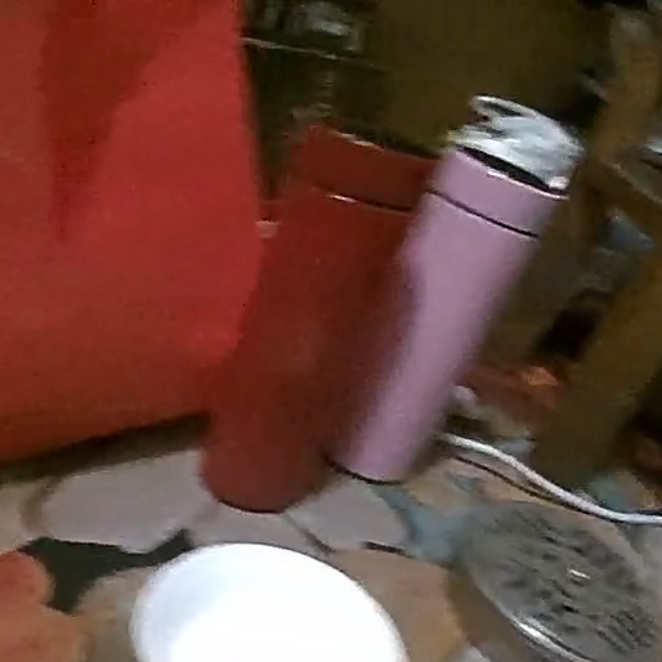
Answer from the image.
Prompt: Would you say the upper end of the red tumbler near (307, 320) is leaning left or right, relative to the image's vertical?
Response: right

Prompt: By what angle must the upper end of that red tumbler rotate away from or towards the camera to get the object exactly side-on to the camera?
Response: turn it away from the camera by 27°

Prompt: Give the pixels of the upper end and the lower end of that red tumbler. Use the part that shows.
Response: (370, 136) and (249, 510)

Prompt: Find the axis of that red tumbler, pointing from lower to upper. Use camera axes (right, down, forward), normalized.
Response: x=0.28, y=-0.86, z=-0.43

